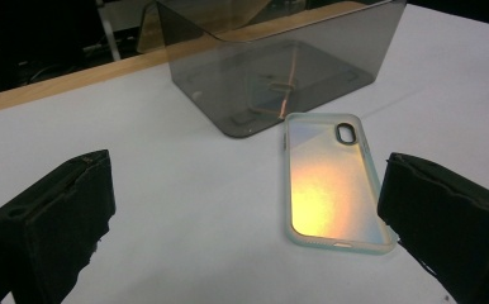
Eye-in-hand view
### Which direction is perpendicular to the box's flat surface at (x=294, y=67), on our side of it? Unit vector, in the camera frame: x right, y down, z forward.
(0.54, 0.58, -0.60)

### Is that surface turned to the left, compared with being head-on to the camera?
no

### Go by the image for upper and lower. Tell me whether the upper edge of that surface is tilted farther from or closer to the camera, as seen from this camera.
closer

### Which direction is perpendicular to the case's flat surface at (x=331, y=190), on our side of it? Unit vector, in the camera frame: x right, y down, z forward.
(0.02, -0.72, -0.69)

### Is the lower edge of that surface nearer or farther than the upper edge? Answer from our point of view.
nearer

